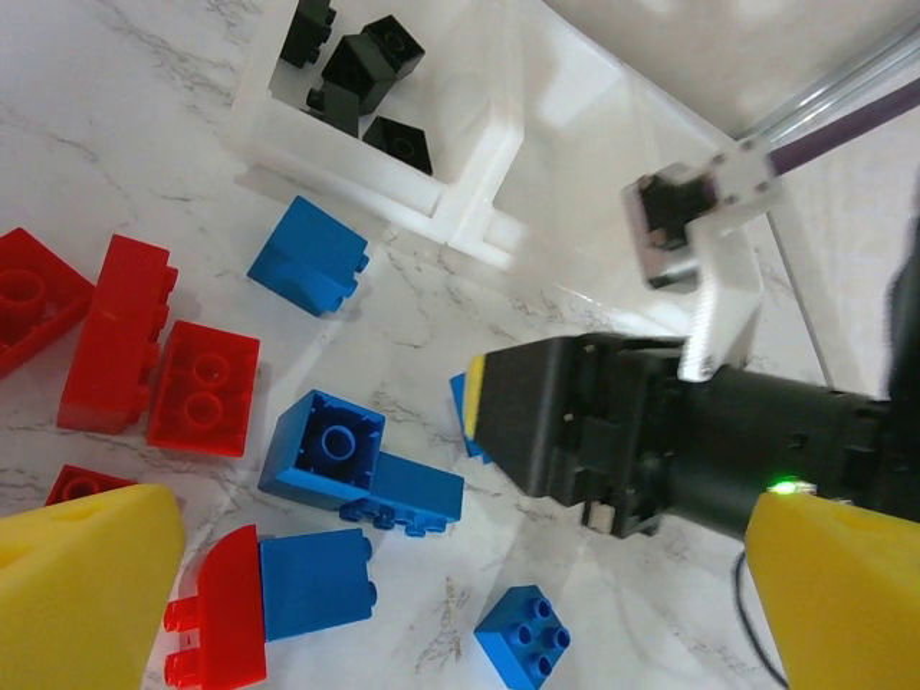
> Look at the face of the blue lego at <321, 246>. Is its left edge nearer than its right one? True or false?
True.
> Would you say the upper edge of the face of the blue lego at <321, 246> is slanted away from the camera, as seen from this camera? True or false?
True.
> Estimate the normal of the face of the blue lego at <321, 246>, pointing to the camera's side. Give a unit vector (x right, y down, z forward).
x=0.56, y=-0.35, z=-0.75
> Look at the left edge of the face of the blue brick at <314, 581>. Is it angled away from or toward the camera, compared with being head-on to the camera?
Toward.
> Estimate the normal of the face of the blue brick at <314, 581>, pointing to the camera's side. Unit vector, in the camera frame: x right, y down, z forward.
x=0.58, y=-0.38, z=-0.72
